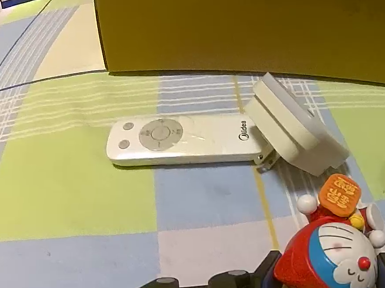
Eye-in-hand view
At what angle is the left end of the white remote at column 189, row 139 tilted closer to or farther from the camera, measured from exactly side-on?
farther from the camera by 5 degrees
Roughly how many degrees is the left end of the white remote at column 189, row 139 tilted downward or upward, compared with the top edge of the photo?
downward by 2 degrees
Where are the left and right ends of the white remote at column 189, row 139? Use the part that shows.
column 106, row 144 and column 273, row 137
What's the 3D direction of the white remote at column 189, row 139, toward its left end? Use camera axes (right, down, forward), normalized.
[-1.00, 0.03, 0.07]
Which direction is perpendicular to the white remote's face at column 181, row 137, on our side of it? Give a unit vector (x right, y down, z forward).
[-0.07, -0.65, -0.75]
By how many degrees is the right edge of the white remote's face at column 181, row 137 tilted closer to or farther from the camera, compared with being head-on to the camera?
closer to the camera by 8 degrees
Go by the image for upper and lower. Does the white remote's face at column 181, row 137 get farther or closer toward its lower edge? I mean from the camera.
closer
